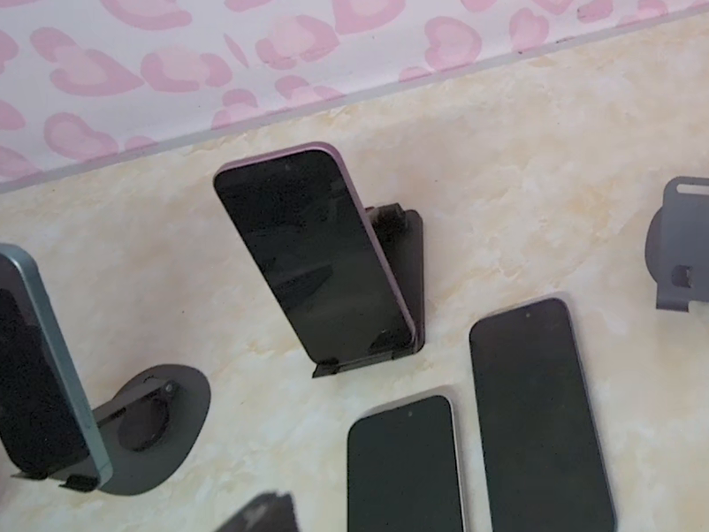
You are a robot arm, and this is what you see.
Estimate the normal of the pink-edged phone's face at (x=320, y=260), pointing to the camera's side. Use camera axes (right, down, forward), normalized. x=-0.16, y=0.62, z=-0.76
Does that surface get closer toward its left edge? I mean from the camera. no
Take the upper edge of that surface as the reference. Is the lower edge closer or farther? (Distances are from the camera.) farther
